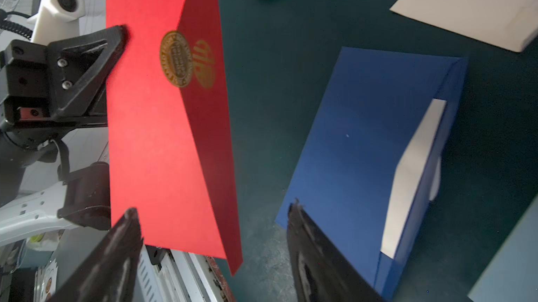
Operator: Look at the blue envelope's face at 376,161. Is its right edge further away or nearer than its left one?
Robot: nearer
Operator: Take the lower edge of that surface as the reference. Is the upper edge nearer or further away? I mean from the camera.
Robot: further away
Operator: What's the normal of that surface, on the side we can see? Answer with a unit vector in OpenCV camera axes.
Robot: x=-0.51, y=-0.20, z=-0.84
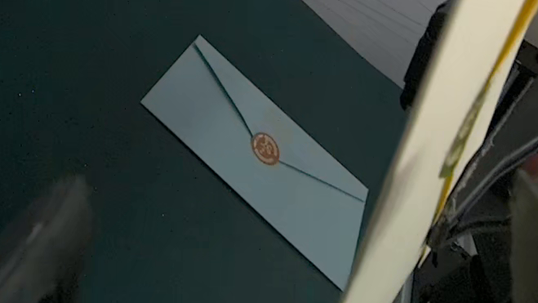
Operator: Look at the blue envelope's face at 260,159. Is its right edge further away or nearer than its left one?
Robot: further away
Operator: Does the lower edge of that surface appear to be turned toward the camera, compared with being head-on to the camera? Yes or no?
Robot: yes
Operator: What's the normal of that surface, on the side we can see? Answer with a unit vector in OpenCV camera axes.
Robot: x=0.56, y=-0.52, z=-0.64
